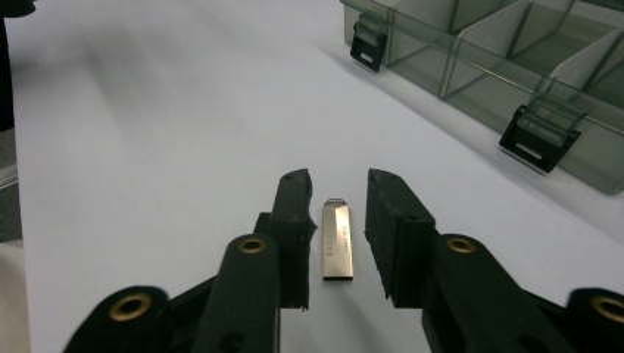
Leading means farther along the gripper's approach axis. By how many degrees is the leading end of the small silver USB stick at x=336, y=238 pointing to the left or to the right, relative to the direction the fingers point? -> 2 degrees to the left
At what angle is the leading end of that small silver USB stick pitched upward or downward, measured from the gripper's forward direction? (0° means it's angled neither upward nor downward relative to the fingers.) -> 36 degrees upward
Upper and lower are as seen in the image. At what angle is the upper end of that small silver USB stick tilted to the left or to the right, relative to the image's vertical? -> 4 degrees to the left
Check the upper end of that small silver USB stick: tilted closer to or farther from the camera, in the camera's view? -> farther from the camera
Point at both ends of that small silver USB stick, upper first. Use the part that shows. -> x=333, y=199 and x=339, y=279
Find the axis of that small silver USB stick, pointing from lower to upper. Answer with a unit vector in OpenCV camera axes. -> (-0.03, -0.81, 0.59)
